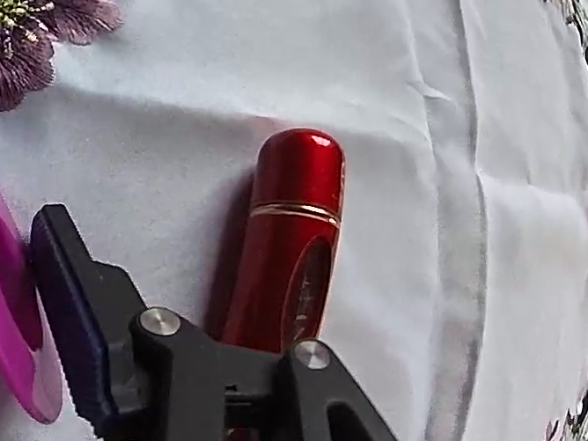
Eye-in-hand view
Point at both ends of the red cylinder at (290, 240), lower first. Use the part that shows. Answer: (264, 350) and (304, 128)
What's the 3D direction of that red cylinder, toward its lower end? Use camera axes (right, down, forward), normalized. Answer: [-0.13, 0.95, -0.29]
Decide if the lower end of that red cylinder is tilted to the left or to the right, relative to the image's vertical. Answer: to the left
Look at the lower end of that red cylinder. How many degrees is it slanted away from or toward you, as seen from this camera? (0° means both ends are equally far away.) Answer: 16 degrees toward me
